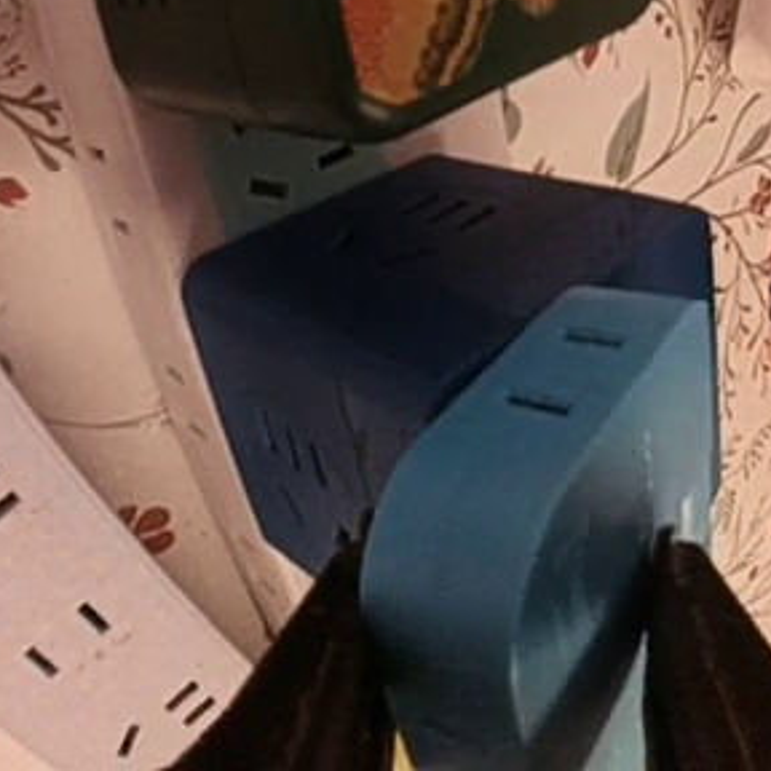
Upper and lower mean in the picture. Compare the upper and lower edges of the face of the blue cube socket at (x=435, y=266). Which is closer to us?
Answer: the lower edge
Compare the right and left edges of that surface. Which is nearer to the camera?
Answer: the right edge
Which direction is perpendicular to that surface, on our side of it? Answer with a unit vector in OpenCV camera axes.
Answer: (-0.20, -0.80, -0.57)
